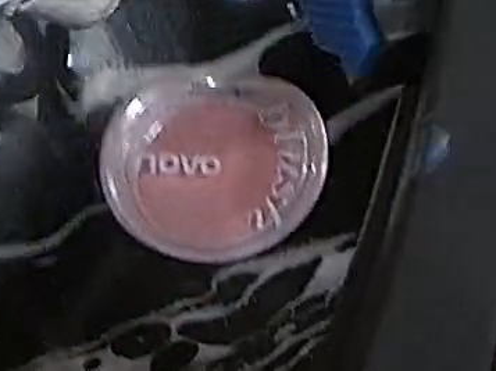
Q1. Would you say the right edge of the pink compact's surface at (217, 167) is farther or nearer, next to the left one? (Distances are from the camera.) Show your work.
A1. Normal (right, down, forward): [0.31, 0.02, -0.95]
Result: farther

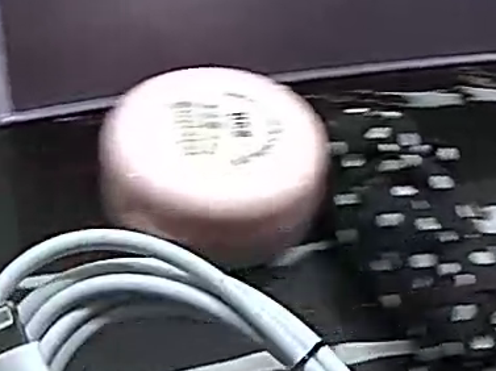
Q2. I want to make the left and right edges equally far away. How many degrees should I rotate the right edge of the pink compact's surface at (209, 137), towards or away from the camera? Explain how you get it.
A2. Normal (right, down, forward): [0.13, -0.66, -0.74]
Result: turn it towards the camera by 8 deg

